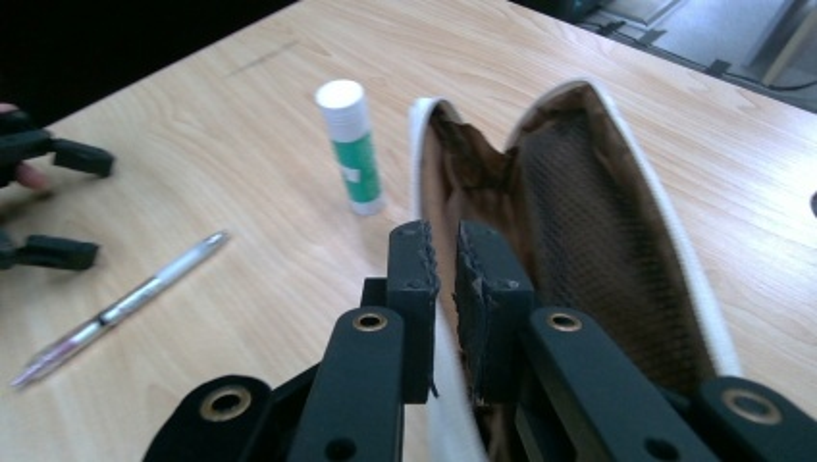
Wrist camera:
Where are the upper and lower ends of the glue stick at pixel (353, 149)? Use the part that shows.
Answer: (335, 80) and (371, 214)
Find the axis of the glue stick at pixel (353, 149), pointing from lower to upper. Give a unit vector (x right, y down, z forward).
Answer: [-0.10, -0.60, -0.79]
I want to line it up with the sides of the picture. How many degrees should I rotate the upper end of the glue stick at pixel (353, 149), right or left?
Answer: Turn it 15° right.
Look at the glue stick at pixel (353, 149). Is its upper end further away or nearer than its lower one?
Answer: Nearer.
